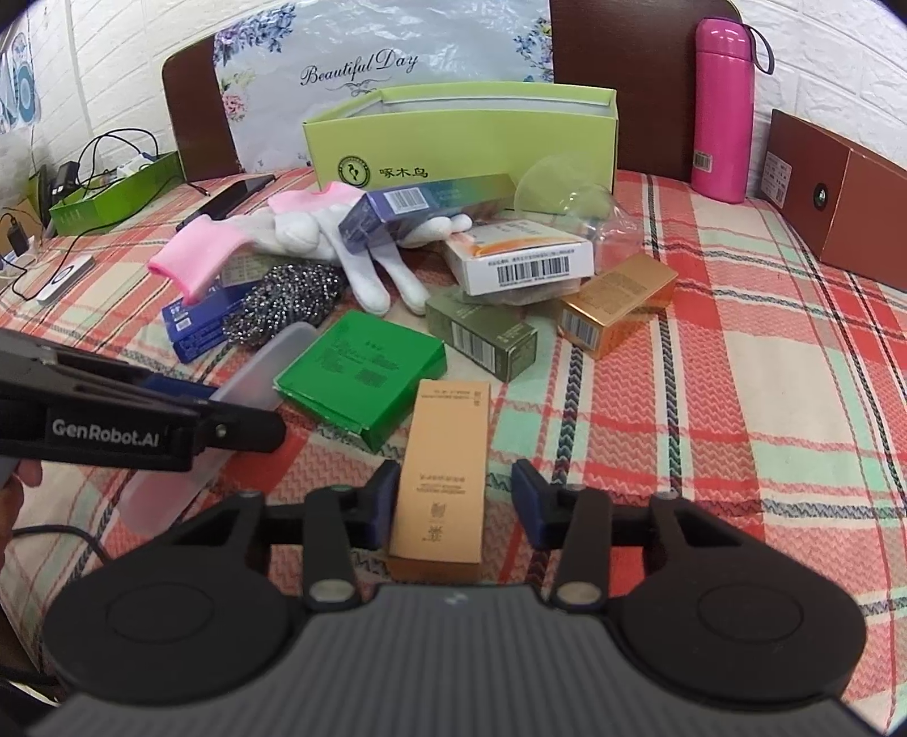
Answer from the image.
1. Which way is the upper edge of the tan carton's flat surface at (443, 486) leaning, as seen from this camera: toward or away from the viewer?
away
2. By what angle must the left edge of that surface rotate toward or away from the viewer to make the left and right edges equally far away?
turn it 3° toward the viewer
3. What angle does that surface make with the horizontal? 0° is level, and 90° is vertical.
5°
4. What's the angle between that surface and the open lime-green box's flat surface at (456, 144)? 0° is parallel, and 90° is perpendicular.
85°
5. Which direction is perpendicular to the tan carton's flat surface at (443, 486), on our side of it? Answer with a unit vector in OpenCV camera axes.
(-0.02, -0.73, -0.69)
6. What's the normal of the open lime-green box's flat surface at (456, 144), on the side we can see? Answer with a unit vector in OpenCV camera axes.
(-0.33, 0.72, -0.61)
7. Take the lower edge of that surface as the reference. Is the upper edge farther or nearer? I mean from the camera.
nearer
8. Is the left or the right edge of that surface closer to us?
right
